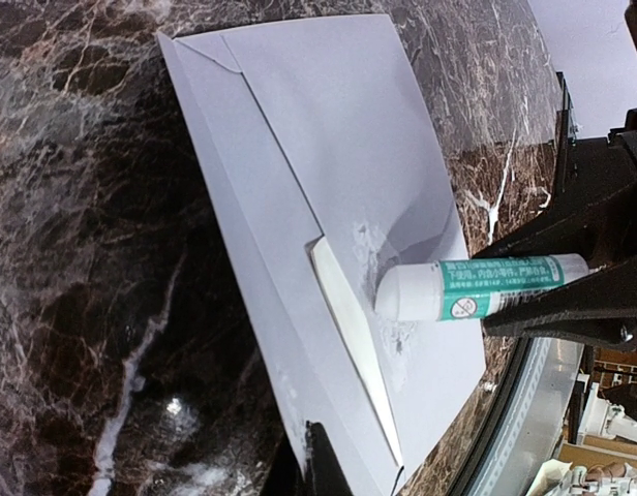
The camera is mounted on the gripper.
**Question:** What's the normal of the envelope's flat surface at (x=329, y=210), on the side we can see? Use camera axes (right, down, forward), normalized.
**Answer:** (0.65, 0.01, -0.76)

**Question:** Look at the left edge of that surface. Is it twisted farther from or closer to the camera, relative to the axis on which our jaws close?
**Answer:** closer

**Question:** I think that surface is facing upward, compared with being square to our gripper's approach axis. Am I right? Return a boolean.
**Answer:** true

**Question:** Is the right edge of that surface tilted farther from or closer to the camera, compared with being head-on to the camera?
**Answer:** farther

